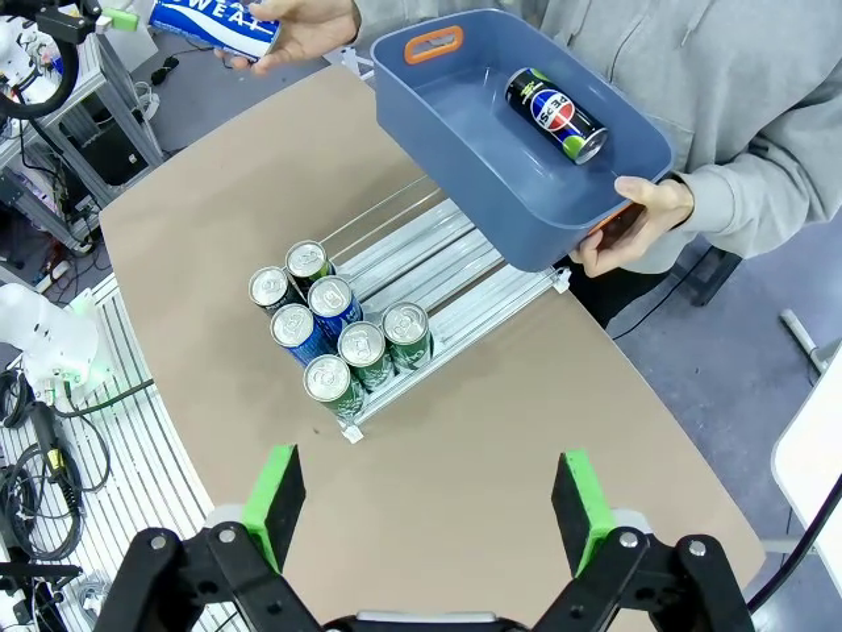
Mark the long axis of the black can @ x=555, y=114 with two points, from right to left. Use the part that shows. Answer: x=598, y=151 and x=511, y=78
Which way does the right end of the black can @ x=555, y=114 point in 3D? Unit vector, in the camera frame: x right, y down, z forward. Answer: (0.63, 0.73, -0.26)
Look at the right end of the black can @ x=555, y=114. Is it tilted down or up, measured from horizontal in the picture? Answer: down
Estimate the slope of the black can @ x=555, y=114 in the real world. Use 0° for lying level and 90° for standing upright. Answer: 3°
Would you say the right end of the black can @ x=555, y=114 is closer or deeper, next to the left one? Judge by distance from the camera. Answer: closer
